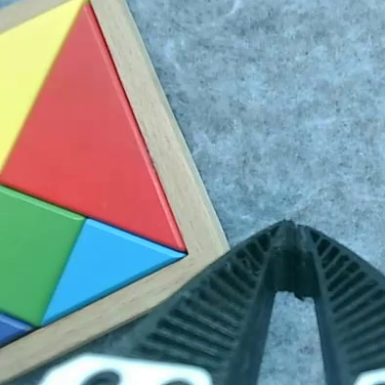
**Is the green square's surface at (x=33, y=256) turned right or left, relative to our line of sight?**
left

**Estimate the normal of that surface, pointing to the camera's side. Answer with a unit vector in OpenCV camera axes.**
[-0.33, -0.12, -0.94]

